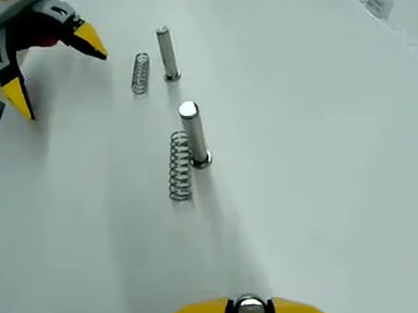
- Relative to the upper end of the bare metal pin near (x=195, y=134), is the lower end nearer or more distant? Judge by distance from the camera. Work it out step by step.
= Ends: lower (x=204, y=167); upper (x=186, y=101)
Axis, upper to lower (right, down, forward): x=0.12, y=0.52, z=0.84
Result: More distant
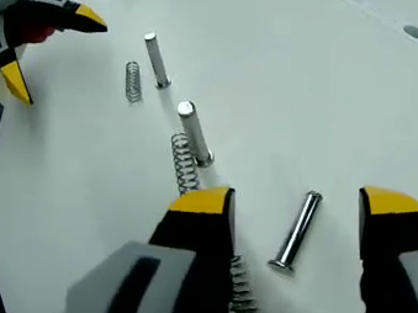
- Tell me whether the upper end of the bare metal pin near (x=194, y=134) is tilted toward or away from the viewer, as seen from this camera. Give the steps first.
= Ends: upper (x=183, y=101); lower (x=207, y=166)
Axis, lower to upper (right, down, forward): x=-0.19, y=-0.54, z=-0.82
Result: Toward the viewer
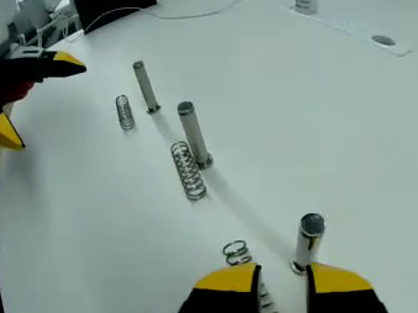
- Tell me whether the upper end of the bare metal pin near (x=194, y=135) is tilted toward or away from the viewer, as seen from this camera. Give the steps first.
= Ends: upper (x=183, y=102); lower (x=206, y=168)
Axis, lower to upper (right, down, forward): x=-0.22, y=-0.64, z=-0.73
Result: Toward the viewer
